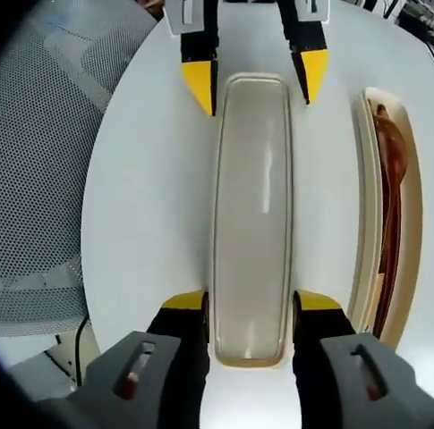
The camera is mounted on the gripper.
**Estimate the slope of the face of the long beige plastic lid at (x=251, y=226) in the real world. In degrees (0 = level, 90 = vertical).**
1 degree

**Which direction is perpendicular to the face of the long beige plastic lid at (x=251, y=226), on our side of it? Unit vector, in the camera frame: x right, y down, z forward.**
x=-0.17, y=-0.09, z=-0.98

